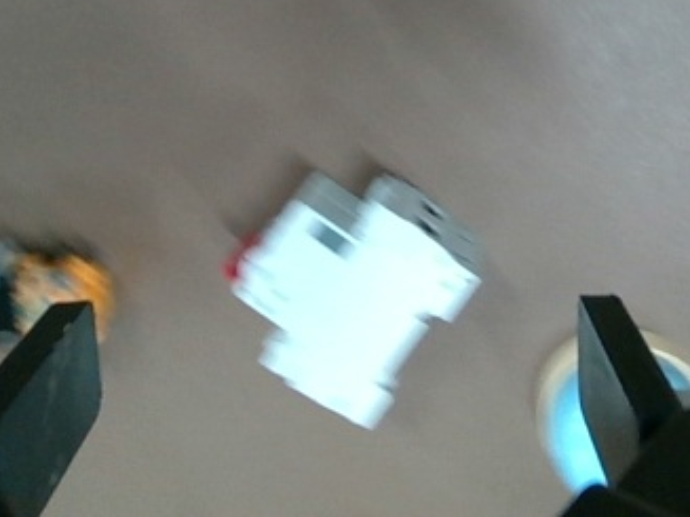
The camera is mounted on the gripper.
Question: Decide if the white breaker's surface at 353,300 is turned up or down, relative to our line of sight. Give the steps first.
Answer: Normal (right, down, forward): (-0.18, 0.39, -0.90)
Result: down

